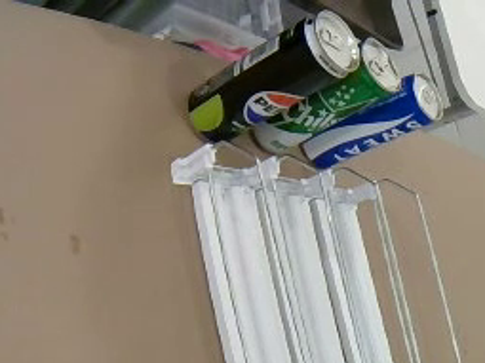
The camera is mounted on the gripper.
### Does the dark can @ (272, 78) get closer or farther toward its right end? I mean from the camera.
closer

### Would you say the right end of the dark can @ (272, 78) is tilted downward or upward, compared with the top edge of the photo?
up

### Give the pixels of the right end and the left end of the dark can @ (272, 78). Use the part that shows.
(355, 36) and (193, 126)

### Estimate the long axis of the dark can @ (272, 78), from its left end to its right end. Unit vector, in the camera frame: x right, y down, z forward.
x=0.73, y=-0.37, z=-0.58

